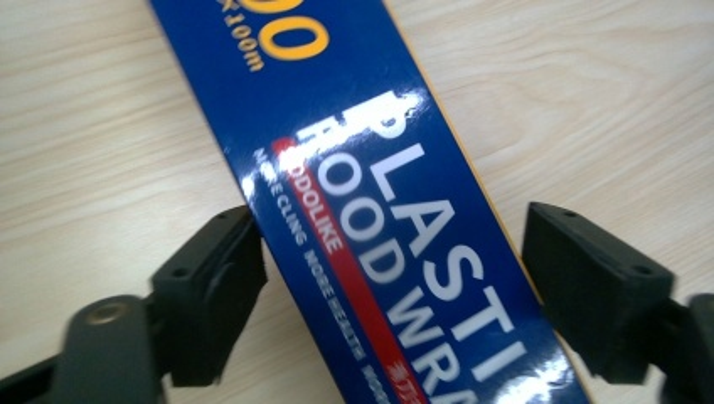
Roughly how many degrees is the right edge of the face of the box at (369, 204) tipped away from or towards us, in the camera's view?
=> 7 degrees away.
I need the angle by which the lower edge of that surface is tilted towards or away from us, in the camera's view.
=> 4 degrees towards.
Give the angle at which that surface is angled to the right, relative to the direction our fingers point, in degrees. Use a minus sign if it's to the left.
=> 6
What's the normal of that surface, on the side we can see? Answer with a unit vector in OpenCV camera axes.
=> [0.09, -0.07, -0.99]
